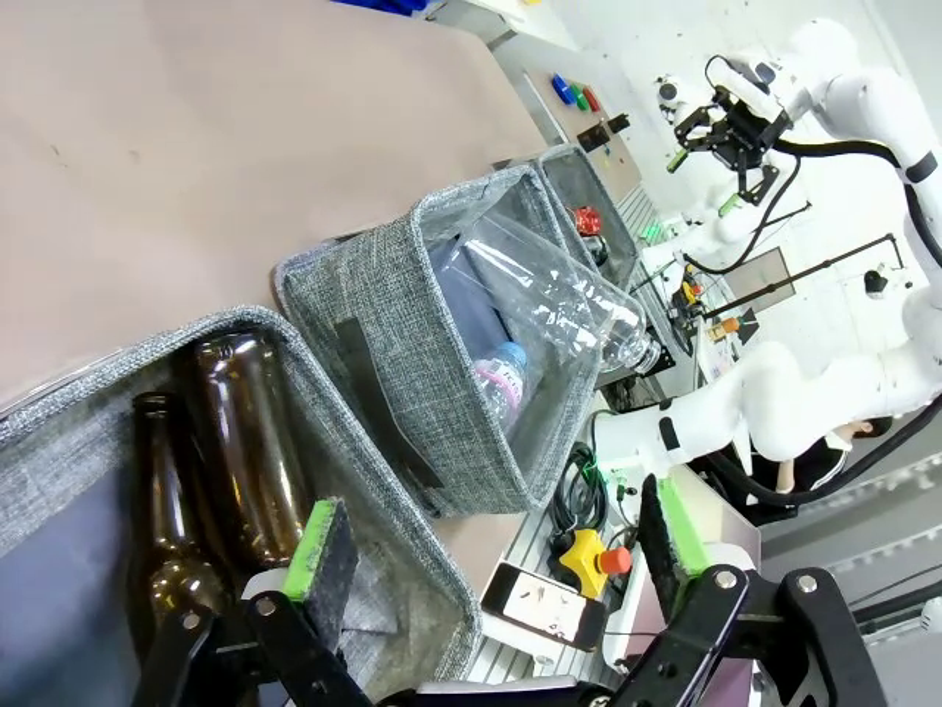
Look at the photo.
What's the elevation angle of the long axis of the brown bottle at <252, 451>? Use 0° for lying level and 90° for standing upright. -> 6 deg
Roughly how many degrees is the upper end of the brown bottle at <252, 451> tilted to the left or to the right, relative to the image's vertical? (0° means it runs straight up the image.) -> 9 deg left
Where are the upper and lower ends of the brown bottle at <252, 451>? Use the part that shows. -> <237, 332> and <273, 569>
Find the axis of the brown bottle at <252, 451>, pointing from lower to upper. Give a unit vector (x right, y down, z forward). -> (-0.18, -0.97, 0.16)
